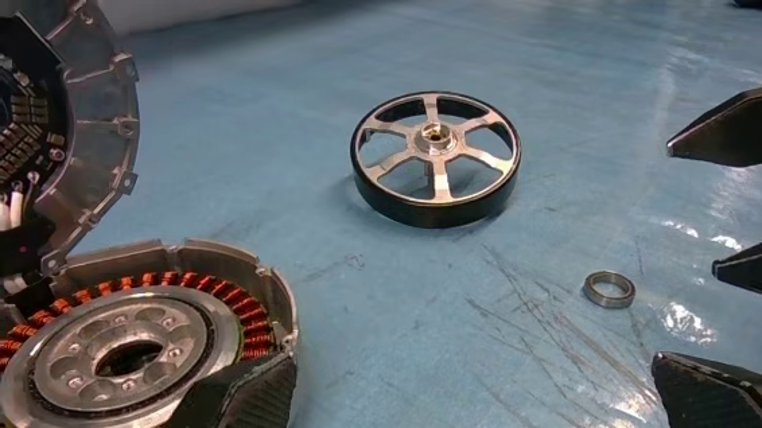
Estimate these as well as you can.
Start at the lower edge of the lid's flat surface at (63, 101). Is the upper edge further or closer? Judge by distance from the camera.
Closer

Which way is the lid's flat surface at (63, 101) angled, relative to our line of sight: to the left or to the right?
Right

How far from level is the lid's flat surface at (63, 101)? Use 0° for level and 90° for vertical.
86°

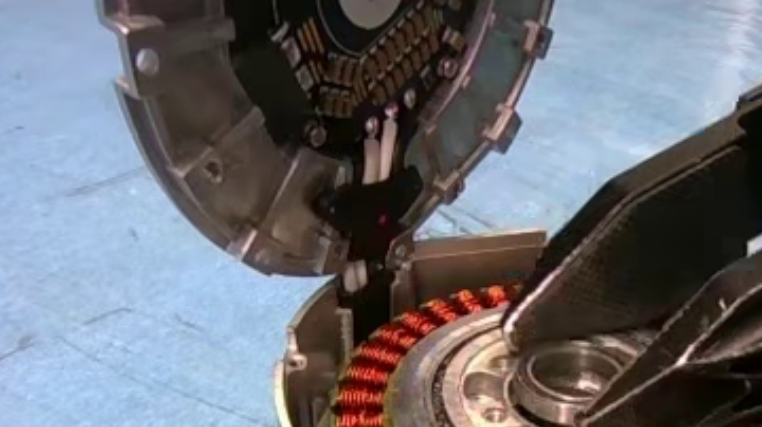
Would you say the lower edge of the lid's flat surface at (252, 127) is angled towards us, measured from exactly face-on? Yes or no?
No

